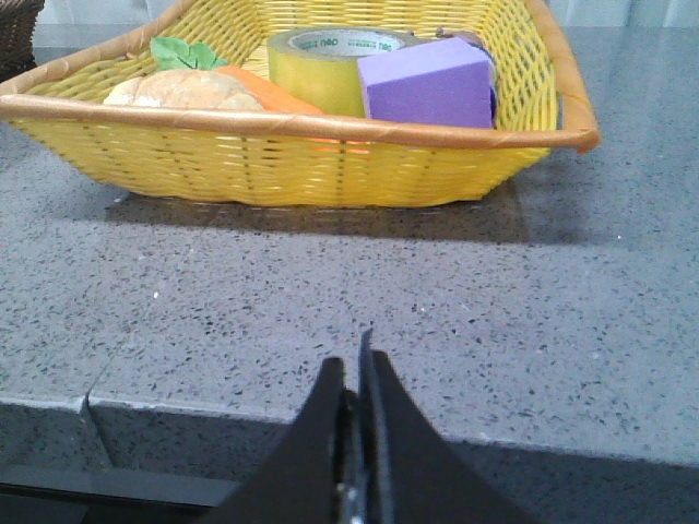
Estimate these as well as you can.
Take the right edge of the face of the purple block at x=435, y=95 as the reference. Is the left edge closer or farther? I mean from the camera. closer
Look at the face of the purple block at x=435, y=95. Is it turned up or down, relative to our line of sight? down
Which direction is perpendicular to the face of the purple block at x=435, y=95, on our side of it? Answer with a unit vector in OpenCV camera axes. x=0.07, y=0.43, z=-0.90
